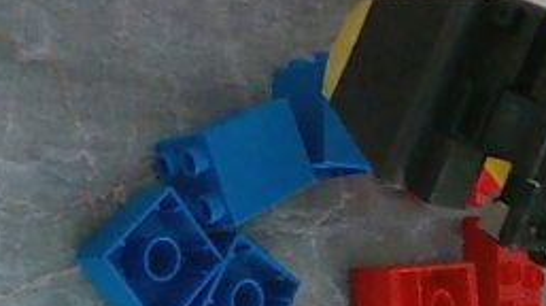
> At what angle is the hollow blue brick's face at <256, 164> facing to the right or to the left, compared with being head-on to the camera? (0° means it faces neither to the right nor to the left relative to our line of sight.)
Right by 36 deg
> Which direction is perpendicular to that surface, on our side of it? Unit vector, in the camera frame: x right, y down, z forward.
x=0.61, y=-0.09, z=-0.79
